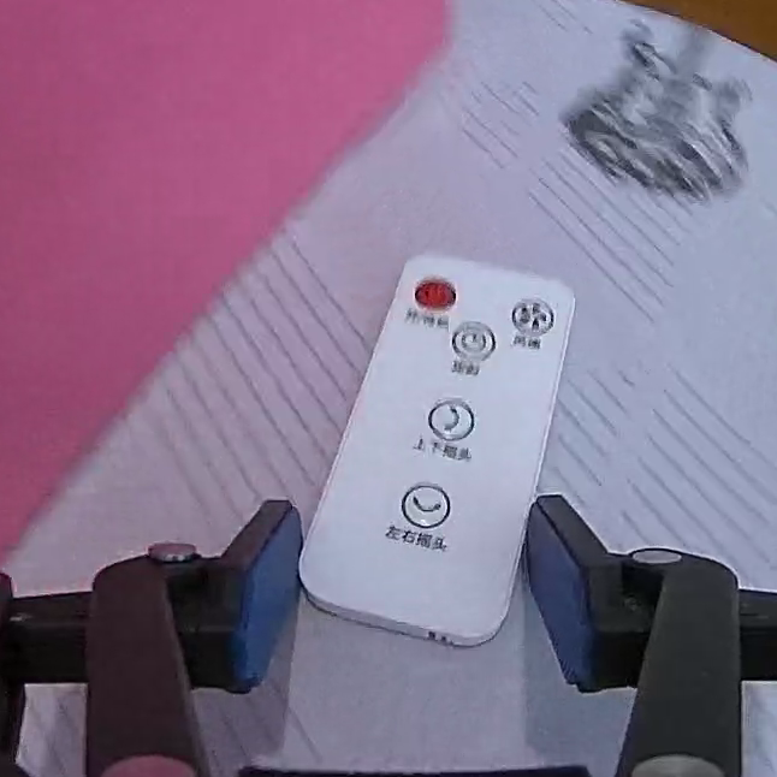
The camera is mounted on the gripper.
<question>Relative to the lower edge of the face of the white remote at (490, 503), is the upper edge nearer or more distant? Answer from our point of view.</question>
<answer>more distant</answer>
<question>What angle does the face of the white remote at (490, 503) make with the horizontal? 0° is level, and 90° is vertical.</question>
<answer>2 degrees</answer>
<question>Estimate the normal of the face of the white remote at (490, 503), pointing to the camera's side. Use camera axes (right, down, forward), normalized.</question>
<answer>[-0.04, -0.56, -0.82]</answer>
